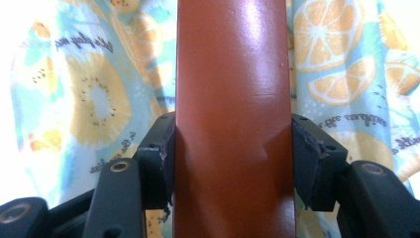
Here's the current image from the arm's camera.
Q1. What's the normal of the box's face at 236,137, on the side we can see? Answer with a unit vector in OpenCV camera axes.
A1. [-0.02, -0.16, -0.99]

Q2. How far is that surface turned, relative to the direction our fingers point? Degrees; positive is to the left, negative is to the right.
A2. 2

